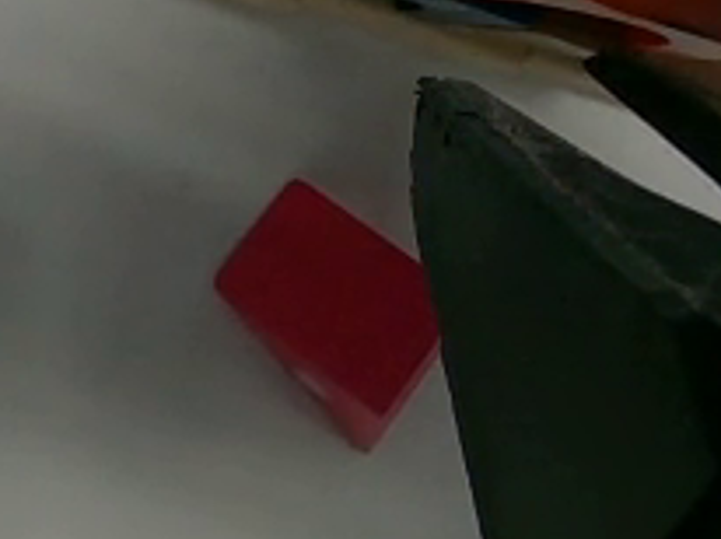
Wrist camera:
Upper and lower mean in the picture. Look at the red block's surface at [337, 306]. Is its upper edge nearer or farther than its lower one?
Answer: farther
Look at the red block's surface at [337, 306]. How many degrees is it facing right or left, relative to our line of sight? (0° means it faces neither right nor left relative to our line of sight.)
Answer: 3° right
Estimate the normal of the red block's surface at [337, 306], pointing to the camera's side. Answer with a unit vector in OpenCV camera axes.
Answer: (0.06, -0.29, -0.96)
